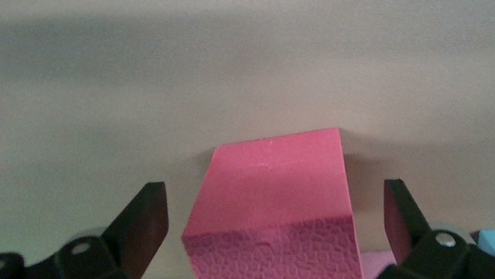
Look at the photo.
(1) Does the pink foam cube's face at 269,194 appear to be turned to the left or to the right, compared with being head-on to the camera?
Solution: To the left
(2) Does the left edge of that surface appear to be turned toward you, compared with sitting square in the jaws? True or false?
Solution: False
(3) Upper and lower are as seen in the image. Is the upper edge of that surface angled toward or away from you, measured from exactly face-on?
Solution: Away from me
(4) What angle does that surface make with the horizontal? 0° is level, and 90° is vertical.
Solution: 87 degrees
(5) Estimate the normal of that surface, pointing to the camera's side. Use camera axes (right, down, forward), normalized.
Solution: (-0.23, -0.84, -0.49)
